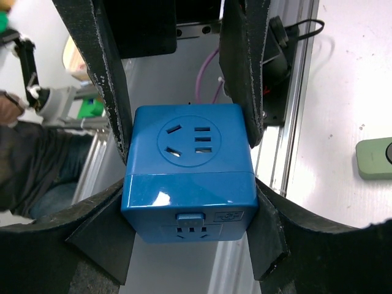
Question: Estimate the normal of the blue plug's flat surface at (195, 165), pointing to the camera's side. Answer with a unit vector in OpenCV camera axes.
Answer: x=-0.02, y=-0.55, z=-0.84

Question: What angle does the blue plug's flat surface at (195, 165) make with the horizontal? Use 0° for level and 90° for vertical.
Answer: 35 degrees.

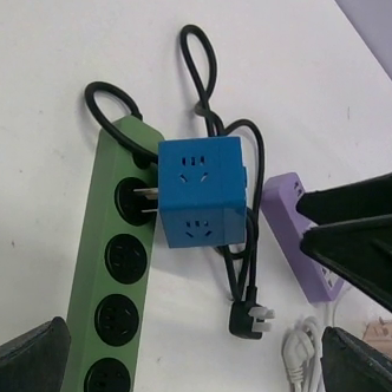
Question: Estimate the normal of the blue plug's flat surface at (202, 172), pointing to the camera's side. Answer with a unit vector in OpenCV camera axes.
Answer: x=-0.07, y=-0.49, z=-0.87

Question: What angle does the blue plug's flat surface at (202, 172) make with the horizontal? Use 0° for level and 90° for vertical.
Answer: 50 degrees.

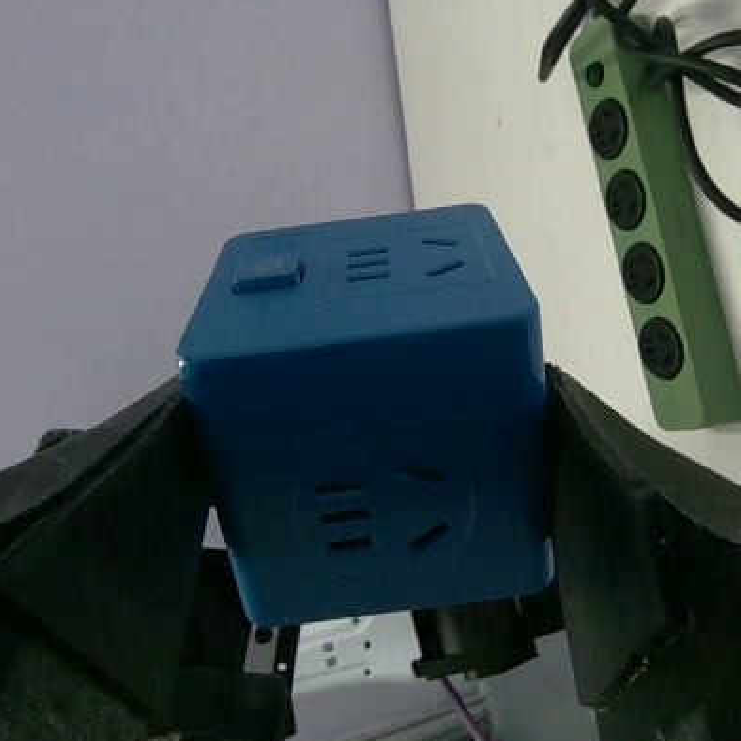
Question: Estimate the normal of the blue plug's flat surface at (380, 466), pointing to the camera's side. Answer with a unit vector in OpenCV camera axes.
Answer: x=0.00, y=0.47, z=-0.88

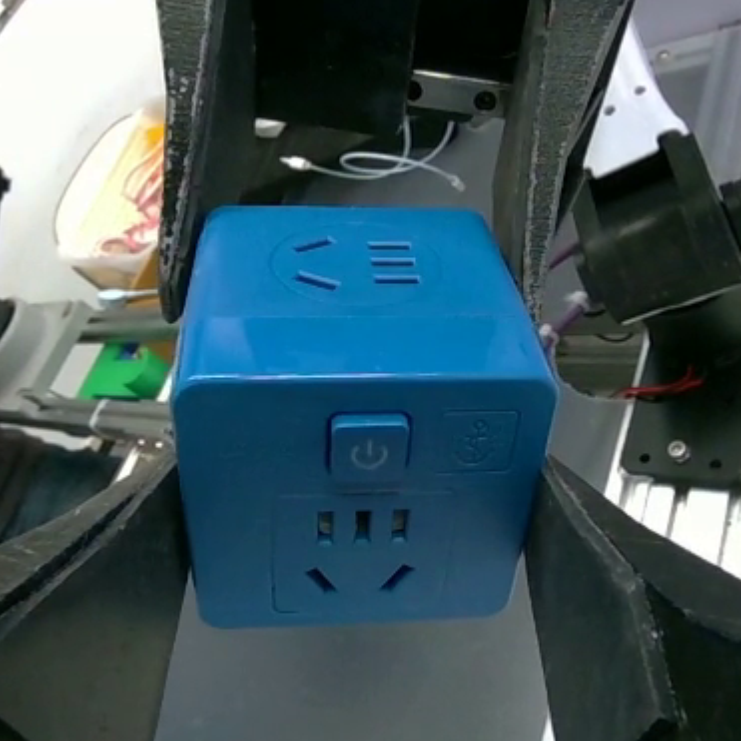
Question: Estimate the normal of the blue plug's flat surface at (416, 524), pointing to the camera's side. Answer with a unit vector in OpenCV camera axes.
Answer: x=0.06, y=0.58, z=-0.81

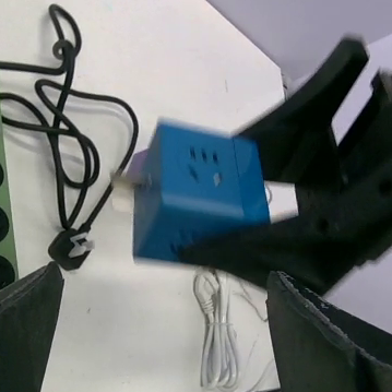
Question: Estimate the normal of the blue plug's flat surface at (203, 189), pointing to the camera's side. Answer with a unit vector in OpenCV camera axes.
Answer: x=0.34, y=-0.61, z=-0.71

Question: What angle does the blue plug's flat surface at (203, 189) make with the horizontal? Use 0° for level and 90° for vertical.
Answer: 33 degrees.

